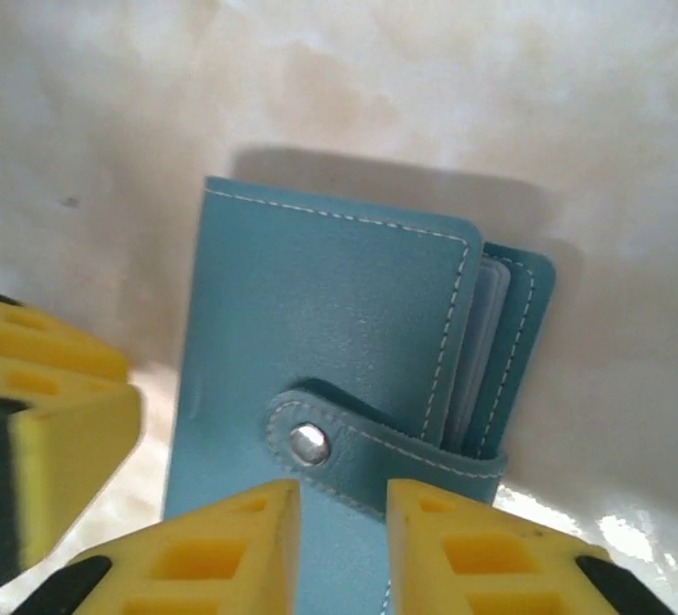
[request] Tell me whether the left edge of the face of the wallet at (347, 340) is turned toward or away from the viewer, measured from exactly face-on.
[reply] away from the viewer
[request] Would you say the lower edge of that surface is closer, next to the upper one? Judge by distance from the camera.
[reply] no
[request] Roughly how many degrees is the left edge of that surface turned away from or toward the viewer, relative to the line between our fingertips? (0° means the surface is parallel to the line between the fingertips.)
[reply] away from the viewer by 27°
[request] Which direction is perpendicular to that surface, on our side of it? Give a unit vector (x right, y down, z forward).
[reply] x=-0.46, y=0.13, z=-0.88
